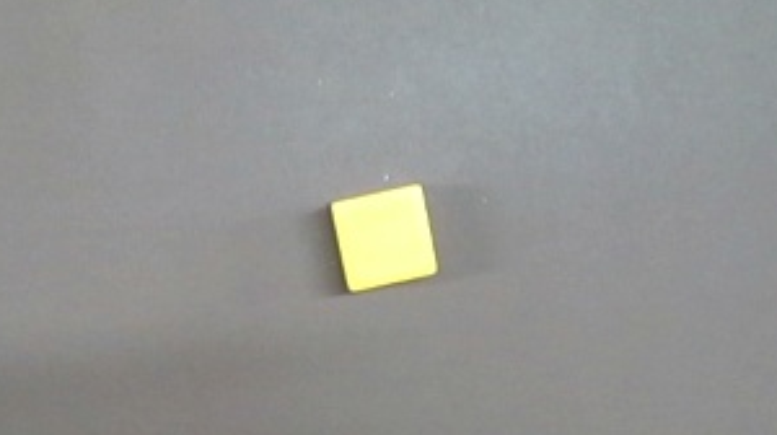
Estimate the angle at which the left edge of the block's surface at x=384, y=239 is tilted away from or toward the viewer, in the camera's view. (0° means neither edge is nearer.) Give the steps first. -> Normal (right, down, forward): (-0.03, 0.16, -0.99)
Result: 2 degrees away.
